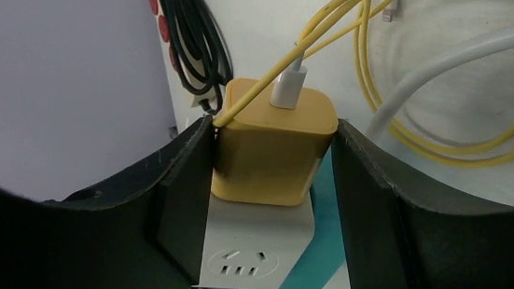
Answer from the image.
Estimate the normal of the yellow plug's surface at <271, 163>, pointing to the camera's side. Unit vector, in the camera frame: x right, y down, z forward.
x=-0.01, y=0.68, z=-0.73

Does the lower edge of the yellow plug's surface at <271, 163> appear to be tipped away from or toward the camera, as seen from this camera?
away

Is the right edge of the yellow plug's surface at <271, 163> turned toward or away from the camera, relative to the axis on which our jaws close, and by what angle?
away by 2 deg

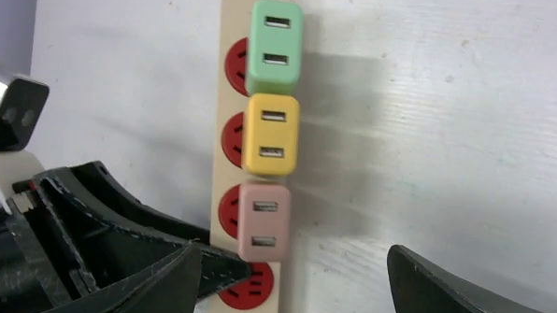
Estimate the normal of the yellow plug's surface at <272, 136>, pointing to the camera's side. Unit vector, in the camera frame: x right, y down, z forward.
x=0.04, y=-0.04, z=-1.00

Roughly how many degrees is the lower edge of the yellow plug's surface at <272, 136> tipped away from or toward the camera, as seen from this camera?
toward by 5 deg

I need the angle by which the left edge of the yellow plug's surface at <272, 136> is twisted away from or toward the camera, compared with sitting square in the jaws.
toward by 6 deg

